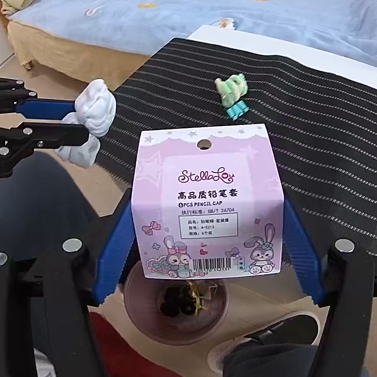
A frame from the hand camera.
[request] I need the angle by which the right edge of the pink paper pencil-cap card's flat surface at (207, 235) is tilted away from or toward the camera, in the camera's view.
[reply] 0 deg.
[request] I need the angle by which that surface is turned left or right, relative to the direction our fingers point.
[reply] 1 deg left.
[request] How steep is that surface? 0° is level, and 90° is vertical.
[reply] 50 deg.
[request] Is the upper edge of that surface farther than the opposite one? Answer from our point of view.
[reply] No.
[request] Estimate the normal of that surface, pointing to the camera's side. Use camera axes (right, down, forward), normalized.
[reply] [-0.08, 0.36, -0.93]
